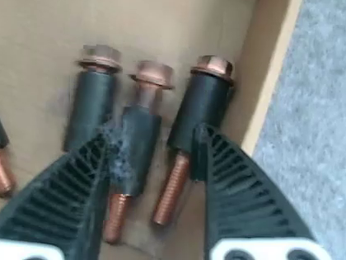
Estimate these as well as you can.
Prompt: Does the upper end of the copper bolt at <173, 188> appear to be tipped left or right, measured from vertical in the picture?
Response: Right

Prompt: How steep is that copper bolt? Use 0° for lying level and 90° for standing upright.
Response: 8°

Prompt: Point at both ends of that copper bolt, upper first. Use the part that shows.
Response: <186, 153> and <159, 224>

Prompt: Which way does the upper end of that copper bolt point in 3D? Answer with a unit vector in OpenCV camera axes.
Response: [0.38, -0.93, -0.01]

